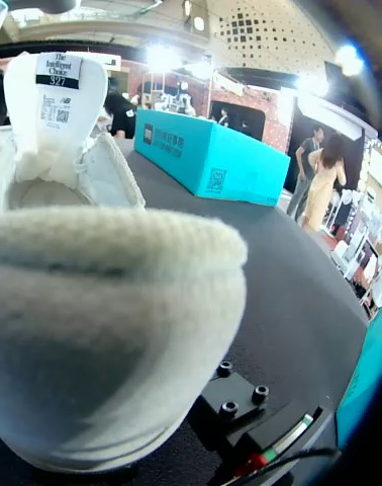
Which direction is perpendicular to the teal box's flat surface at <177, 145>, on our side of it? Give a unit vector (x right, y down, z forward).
[-0.80, 0.02, -0.60]
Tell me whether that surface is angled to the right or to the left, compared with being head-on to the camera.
Left.
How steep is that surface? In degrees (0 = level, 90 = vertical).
89°.
